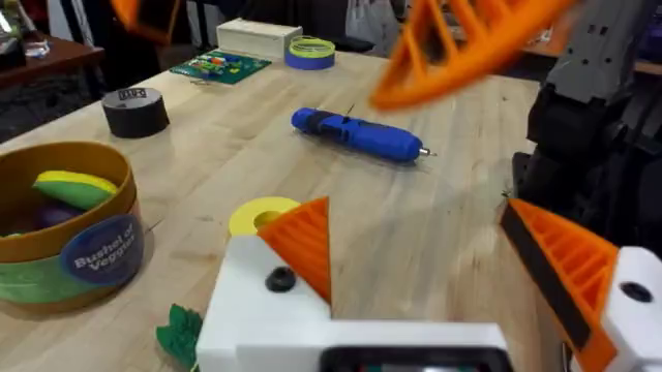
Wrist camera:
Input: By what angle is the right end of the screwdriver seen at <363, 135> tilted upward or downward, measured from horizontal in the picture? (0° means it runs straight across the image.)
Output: 16 degrees down
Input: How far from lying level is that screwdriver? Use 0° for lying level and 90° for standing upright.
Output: 1 degree
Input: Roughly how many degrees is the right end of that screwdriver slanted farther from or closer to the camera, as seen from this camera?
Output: 22 degrees closer
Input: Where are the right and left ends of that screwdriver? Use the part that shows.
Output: <435, 155> and <292, 115>
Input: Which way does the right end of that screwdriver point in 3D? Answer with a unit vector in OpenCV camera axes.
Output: (0.86, 0.31, -0.40)
